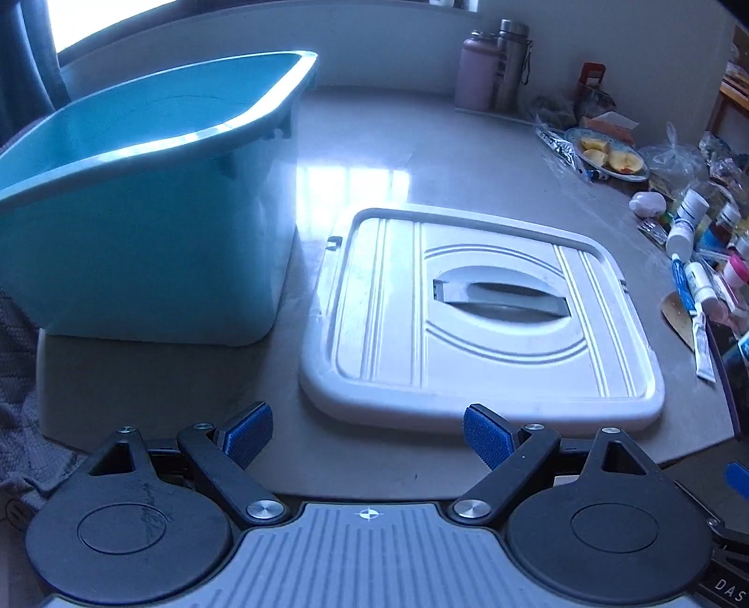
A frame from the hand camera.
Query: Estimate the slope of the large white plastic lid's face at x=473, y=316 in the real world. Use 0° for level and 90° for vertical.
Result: 0 deg
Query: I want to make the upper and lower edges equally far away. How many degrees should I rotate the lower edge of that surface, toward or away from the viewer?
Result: Turn it away from the viewer by 41 deg
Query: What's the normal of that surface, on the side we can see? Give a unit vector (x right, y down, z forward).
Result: [0.07, -0.65, -0.75]
